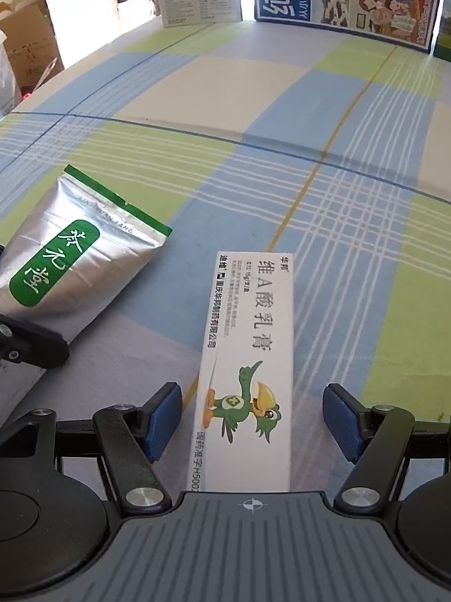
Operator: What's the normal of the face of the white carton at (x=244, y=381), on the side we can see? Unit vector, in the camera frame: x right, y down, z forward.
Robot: (-0.12, -0.55, -0.82)
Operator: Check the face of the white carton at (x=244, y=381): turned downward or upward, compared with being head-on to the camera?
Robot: Upward.
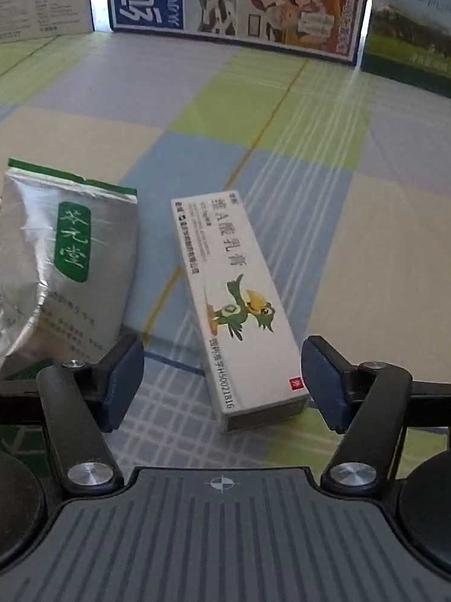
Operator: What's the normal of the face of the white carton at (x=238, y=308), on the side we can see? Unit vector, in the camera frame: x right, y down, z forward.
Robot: (0.01, -0.56, -0.83)
